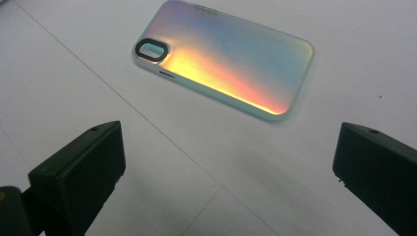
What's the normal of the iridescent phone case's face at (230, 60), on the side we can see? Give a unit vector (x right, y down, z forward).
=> [-0.05, -0.35, -0.93]
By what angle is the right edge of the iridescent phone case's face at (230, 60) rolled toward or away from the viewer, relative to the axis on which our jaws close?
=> Toward the viewer by 4 deg
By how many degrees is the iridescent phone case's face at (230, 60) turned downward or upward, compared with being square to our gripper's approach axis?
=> Upward by 39 deg
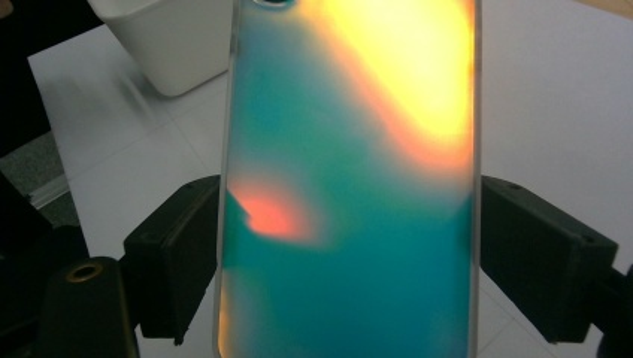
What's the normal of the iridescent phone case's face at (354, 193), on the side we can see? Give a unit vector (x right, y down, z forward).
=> [0.01, -0.03, -1.00]
